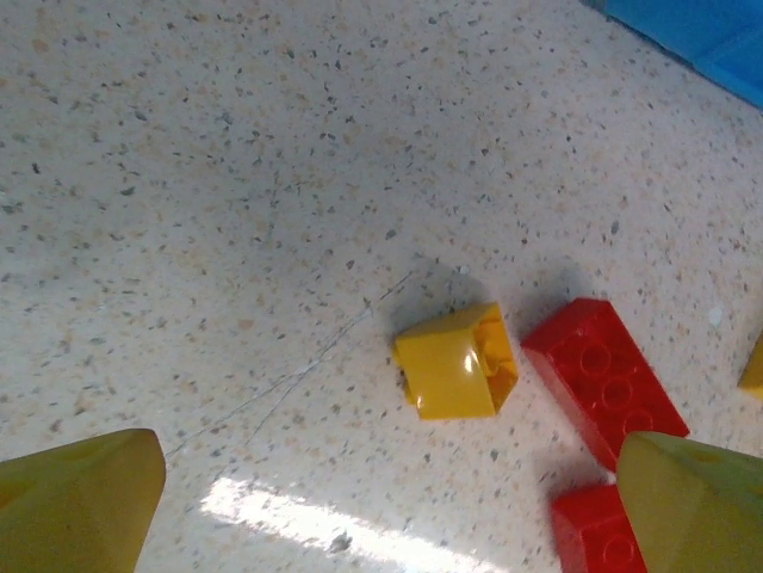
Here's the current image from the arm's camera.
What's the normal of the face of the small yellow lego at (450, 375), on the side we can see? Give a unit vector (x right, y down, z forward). x=-0.45, y=0.21, z=-0.87
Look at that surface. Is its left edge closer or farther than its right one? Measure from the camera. Farther.
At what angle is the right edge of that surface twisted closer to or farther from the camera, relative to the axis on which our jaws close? 26 degrees closer.
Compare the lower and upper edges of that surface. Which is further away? Lower.
